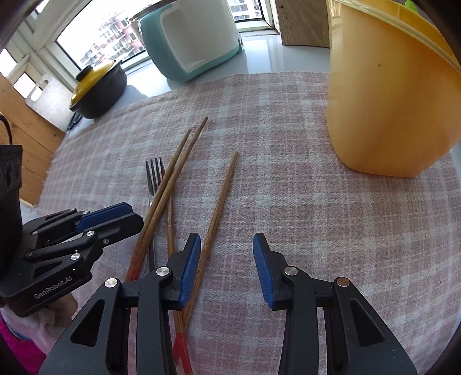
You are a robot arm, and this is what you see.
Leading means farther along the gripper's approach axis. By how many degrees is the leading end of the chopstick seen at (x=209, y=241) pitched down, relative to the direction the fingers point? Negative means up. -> -58
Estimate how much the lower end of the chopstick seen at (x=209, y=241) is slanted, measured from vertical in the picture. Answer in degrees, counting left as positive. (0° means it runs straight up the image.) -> 16
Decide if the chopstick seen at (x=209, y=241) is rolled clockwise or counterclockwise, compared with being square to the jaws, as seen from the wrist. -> Clockwise
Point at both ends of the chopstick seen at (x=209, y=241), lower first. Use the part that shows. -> (x=183, y=329) and (x=236, y=151)
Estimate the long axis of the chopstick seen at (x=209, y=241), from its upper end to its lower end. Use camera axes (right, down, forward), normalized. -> (-0.26, 0.91, -0.32)
